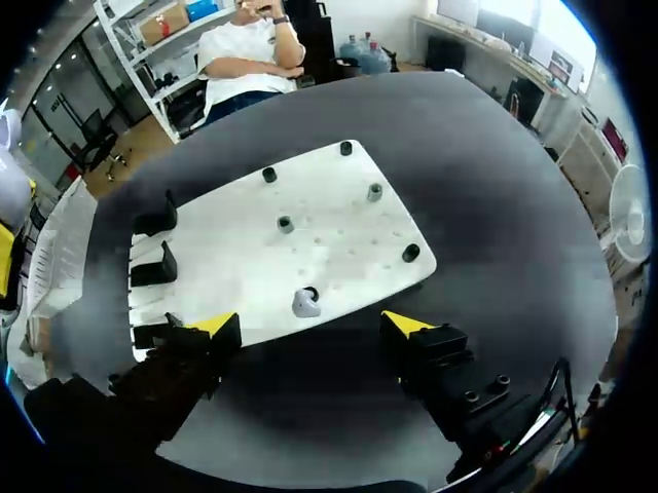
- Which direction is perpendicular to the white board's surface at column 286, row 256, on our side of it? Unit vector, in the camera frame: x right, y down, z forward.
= [-0.07, -0.40, -0.92]
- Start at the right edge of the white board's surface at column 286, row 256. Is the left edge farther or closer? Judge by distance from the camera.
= farther
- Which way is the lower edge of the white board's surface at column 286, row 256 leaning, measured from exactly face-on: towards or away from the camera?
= towards the camera
